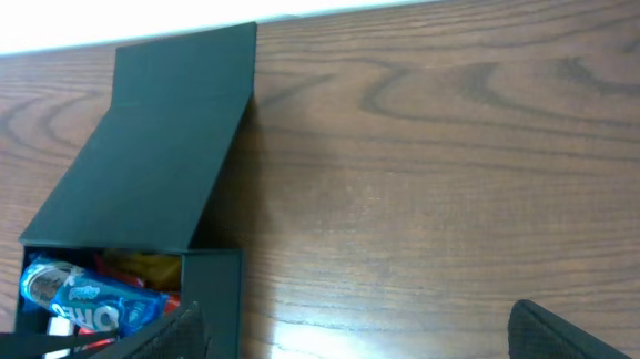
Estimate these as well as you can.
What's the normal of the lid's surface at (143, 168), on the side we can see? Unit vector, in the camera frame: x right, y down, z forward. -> [-0.33, -0.57, -0.75]
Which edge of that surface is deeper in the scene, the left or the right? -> left
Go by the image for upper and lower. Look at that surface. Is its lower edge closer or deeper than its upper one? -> closer
